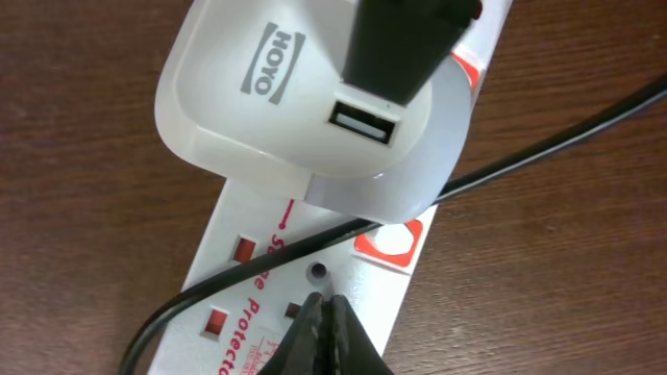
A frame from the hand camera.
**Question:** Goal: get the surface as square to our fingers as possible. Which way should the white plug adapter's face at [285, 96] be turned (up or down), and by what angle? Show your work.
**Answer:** Normal (right, down, forward): [0.07, -0.03, -1.00]
Fingers: [0.00, -0.42, 0.91]
Result: turn it down by 27 deg

